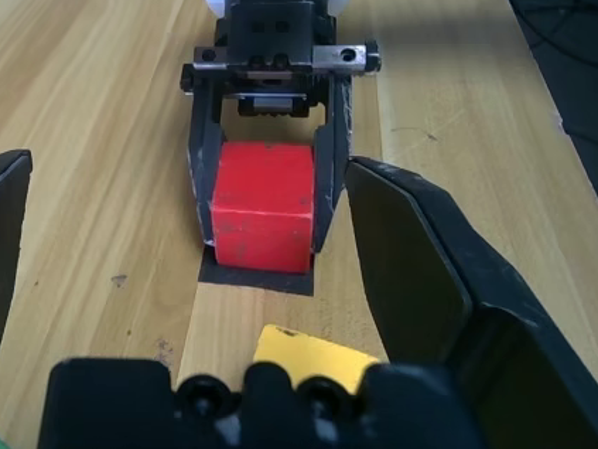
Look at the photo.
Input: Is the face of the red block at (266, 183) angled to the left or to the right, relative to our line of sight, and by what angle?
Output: 2° right.
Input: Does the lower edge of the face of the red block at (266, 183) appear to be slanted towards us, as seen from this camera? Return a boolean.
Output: True
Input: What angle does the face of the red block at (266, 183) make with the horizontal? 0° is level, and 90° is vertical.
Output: 3°.
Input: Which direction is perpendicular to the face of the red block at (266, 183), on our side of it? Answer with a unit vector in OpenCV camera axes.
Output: (0.07, -0.62, -0.78)
